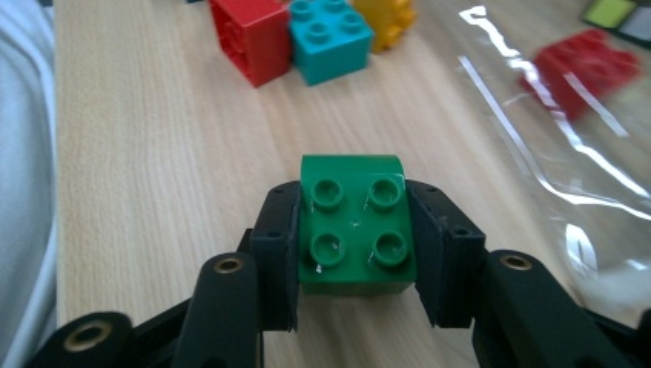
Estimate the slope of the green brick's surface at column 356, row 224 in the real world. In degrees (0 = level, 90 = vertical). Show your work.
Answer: Normal (right, down, forward): (0.02, -0.47, -0.88)
Up: (0.05, -0.47, -0.88)
Result: 2 degrees
